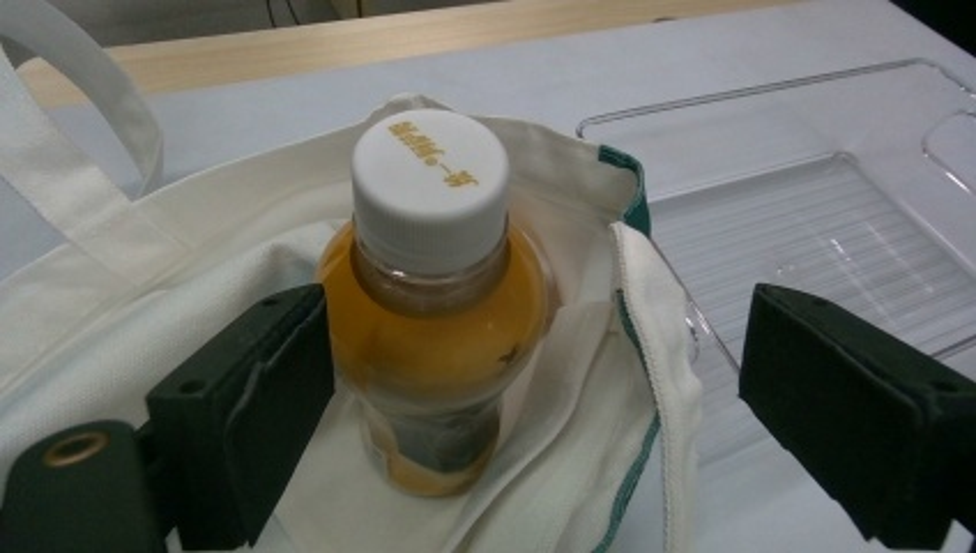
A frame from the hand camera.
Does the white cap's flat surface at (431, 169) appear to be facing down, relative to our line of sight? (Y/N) N
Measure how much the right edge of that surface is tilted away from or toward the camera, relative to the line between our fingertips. 3° away from the camera
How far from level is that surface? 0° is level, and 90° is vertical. 3°
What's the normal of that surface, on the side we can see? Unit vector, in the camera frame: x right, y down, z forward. (0.06, -0.52, -0.85)
